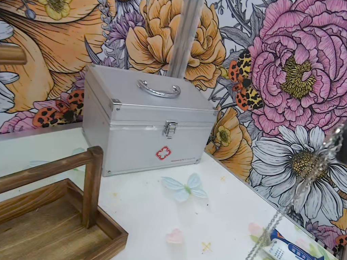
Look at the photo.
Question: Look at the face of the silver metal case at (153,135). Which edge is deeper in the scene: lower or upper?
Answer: the lower edge

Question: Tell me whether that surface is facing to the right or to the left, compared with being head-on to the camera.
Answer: to the right

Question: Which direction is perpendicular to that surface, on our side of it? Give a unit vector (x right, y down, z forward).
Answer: x=0.44, y=0.54, z=-0.72

